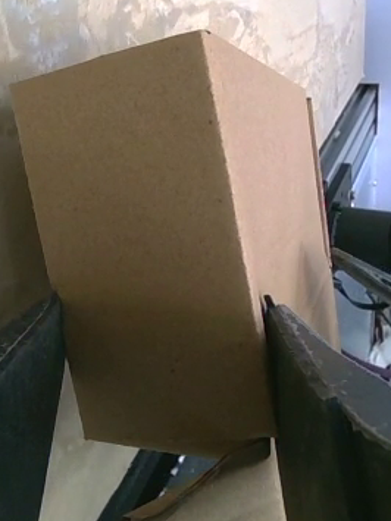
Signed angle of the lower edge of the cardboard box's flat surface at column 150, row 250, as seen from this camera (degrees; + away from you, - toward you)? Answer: 12
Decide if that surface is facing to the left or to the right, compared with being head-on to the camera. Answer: left
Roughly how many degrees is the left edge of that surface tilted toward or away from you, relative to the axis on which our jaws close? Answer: away by 17°
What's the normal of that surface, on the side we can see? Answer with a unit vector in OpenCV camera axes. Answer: [-0.28, 0.21, -0.94]
